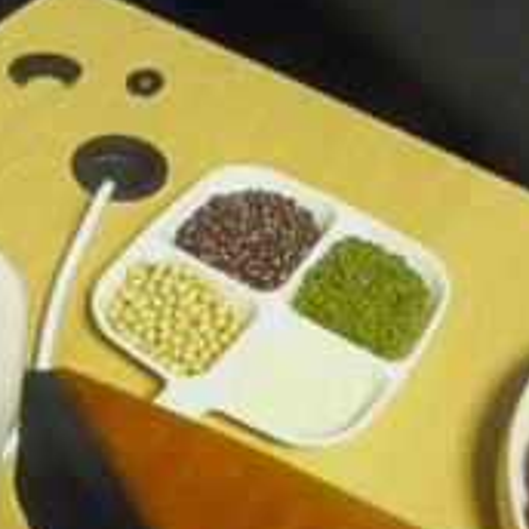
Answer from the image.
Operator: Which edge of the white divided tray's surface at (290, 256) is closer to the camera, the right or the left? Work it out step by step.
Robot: Normal (right, down, forward): [0.24, -0.60, -0.76]
Result: left
